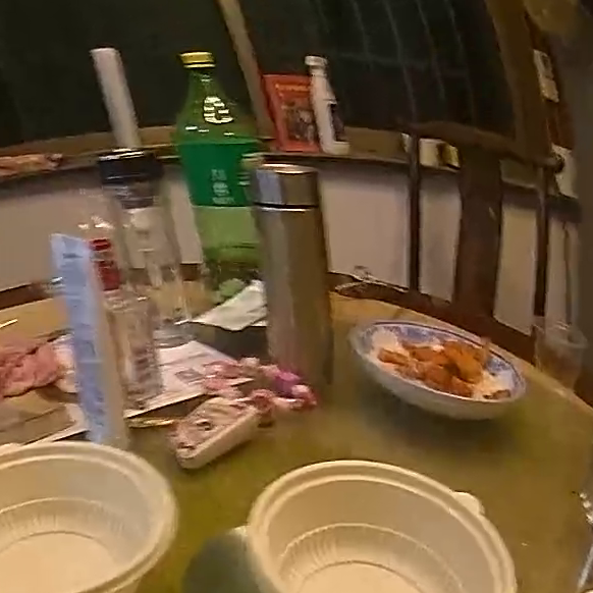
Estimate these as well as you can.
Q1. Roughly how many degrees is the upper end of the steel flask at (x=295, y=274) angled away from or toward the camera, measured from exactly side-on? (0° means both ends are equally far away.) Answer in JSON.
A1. {"direction": "toward", "degrees": 13}

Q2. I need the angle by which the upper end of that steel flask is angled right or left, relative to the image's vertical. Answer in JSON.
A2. {"direction": "left", "degrees": 6}

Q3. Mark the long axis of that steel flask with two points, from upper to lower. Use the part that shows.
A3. (x=278, y=160) and (x=302, y=389)

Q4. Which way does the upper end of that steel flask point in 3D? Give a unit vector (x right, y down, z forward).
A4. [-0.01, -0.97, -0.25]

